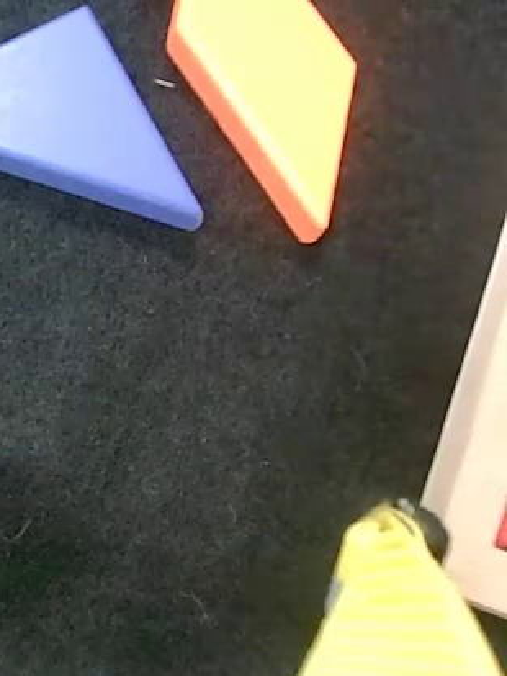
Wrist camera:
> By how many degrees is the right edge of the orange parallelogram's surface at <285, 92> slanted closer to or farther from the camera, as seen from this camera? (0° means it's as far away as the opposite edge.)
20° farther from the camera
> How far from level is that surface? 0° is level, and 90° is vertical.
2°
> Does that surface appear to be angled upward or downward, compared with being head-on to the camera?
Upward
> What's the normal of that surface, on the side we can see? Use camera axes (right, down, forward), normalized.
(0.30, -0.16, -0.94)
